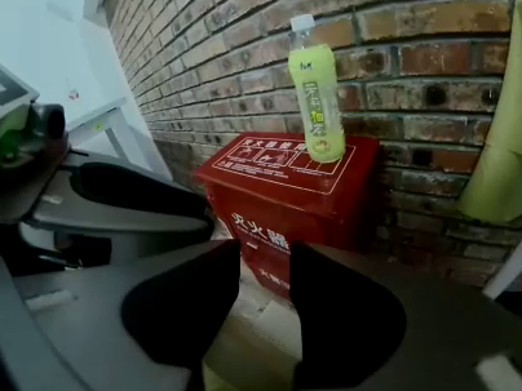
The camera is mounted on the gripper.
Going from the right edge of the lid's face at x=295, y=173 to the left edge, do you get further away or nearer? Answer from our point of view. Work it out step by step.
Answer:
Normal (right, down, forward): x=-0.34, y=-0.69, z=-0.64
Result: further away
